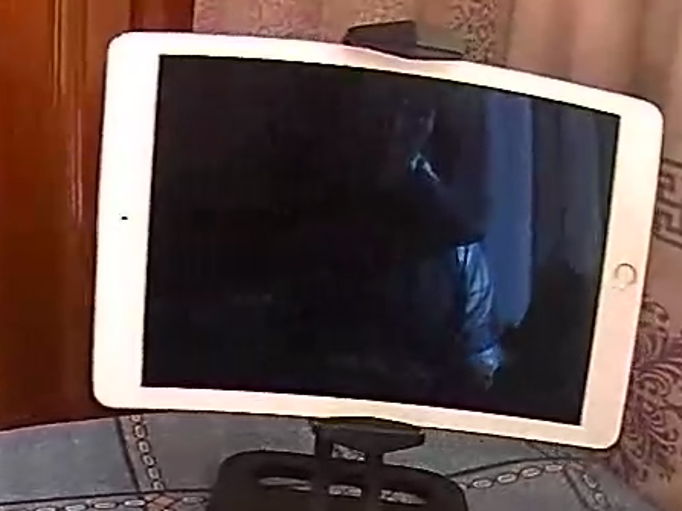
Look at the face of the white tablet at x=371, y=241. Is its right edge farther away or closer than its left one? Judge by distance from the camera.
Farther away

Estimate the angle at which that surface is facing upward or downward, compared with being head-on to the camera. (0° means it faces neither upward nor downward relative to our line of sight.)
Downward by 1°

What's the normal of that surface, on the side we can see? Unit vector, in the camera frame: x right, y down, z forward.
x=0.12, y=0.04, z=-0.99

